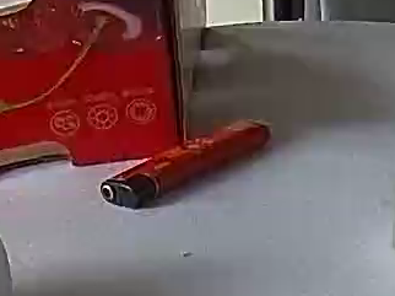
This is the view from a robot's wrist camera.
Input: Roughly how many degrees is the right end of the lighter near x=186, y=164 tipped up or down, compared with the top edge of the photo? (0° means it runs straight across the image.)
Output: 23° up
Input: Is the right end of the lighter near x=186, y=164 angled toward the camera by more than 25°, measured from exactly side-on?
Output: nope
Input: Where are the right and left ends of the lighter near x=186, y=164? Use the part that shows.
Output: x=270, y=131 and x=104, y=201
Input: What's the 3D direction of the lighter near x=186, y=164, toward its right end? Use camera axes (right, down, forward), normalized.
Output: (0.70, -0.30, 0.65)
